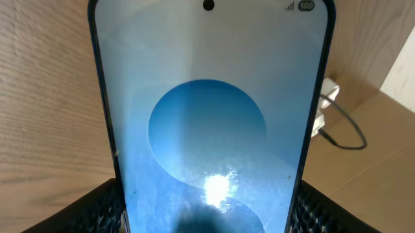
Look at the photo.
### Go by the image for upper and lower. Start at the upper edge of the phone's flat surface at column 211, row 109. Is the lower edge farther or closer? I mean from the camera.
farther

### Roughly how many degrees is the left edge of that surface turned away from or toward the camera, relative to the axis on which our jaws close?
3 degrees away from the camera

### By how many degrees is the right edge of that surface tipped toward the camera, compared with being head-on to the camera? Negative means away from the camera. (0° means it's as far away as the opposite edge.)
2

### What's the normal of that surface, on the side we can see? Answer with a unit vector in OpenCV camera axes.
[-0.06, 0.36, -0.93]

